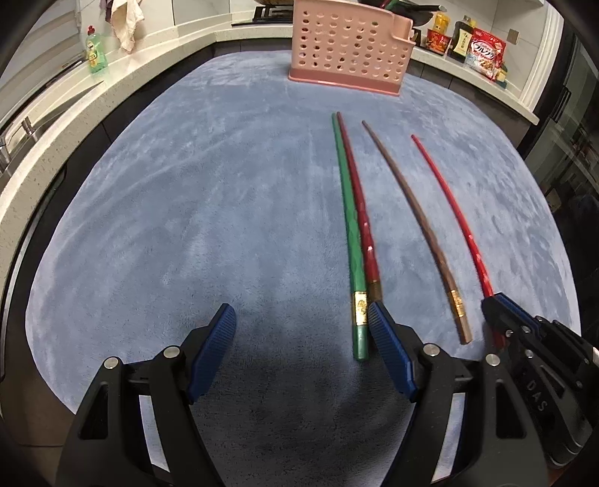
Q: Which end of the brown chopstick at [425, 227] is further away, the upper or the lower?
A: Upper.
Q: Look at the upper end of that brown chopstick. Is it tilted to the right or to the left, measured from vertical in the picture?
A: Left.
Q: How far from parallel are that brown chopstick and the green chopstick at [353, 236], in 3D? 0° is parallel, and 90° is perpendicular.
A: 11°.
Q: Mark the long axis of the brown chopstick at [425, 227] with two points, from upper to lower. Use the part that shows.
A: [362, 120] and [467, 343]
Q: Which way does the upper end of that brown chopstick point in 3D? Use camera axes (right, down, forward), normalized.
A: [-0.16, -0.86, 0.49]
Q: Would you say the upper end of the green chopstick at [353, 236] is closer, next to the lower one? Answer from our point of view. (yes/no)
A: No.
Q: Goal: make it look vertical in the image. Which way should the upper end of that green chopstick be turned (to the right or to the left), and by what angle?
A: Turn it 6° right.
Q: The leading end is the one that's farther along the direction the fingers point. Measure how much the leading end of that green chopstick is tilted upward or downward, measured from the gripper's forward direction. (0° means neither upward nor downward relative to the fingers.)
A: 44° up.
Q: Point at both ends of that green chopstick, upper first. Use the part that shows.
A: [333, 113] and [361, 361]
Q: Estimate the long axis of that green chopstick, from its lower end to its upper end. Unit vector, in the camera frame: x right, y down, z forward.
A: [0.03, -0.86, 0.51]
